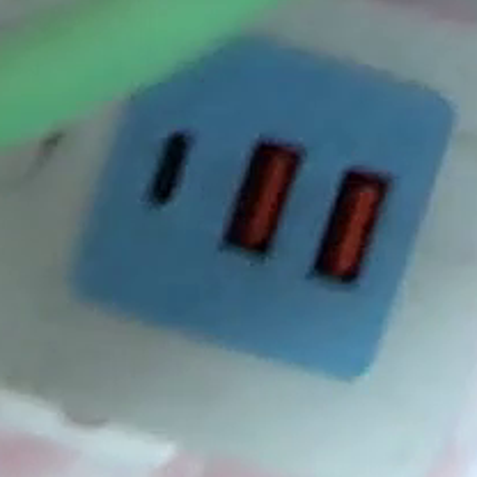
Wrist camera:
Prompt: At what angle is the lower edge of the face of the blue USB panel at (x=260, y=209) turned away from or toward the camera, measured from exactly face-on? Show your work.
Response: Normal (right, down, forward): (0.04, 0.18, -0.98)
Result: 9° away from the camera.

